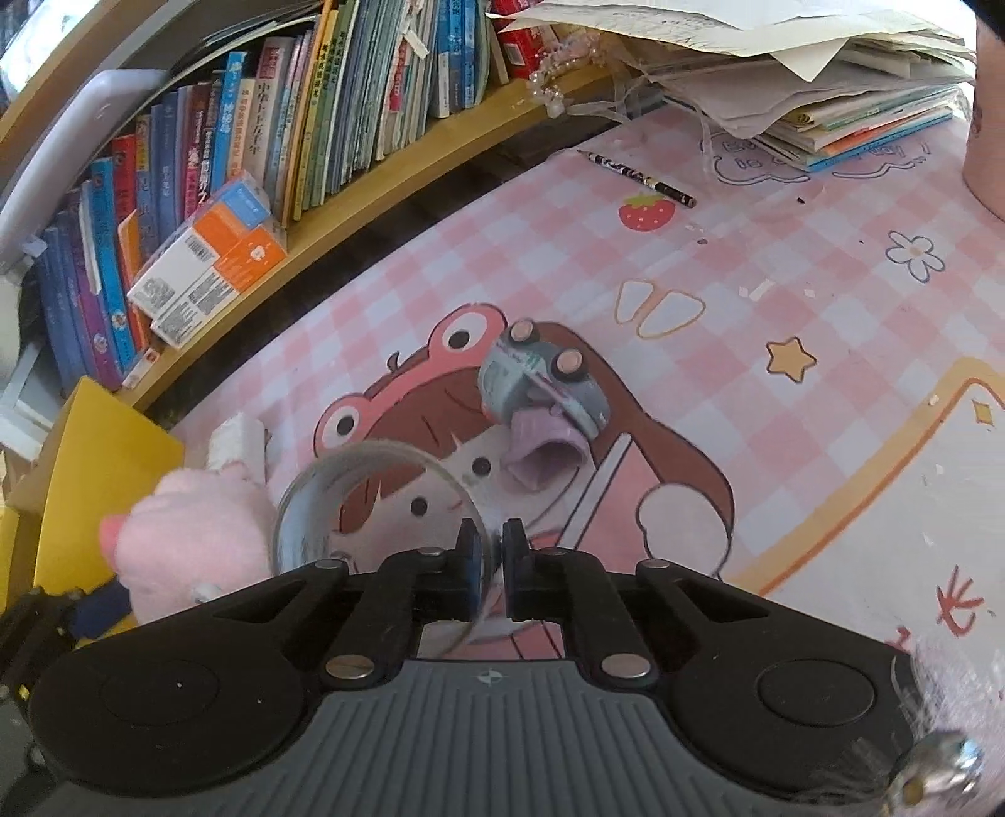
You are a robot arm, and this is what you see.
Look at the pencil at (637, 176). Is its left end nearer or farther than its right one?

Farther.

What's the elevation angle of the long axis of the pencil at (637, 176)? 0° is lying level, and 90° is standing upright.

0°.

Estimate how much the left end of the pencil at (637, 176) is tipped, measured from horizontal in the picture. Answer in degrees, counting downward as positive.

-25

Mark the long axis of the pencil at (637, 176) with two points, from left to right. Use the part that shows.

(577, 151) and (695, 205)

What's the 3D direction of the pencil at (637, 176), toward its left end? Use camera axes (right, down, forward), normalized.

x=-0.46, y=-0.63, z=0.62

